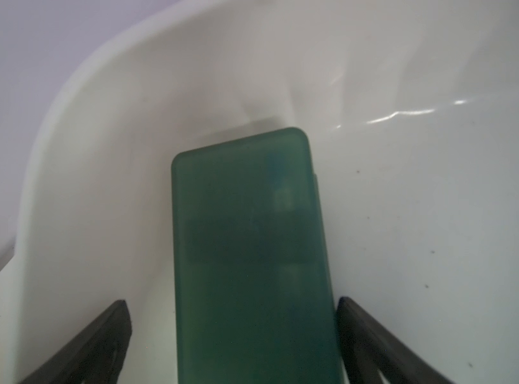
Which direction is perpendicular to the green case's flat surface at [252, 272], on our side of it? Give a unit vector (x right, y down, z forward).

x=-0.25, y=-0.09, z=-0.96

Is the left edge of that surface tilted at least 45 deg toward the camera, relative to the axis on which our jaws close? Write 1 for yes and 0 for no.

0

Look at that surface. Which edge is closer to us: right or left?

the right edge

